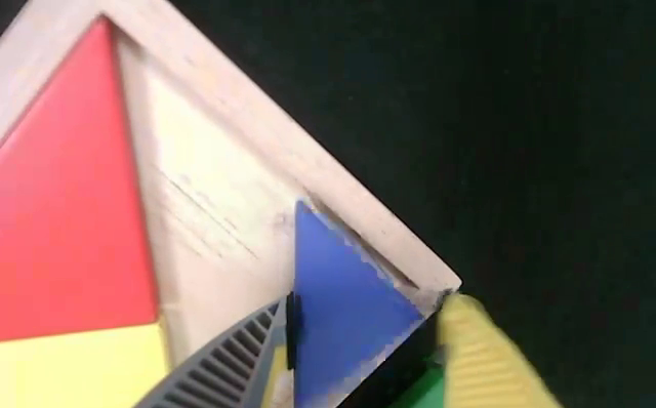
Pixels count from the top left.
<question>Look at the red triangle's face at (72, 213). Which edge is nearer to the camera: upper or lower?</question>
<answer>the upper edge</answer>
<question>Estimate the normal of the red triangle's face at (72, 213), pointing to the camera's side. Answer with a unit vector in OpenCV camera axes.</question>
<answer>[0.25, 0.27, -0.93]</answer>
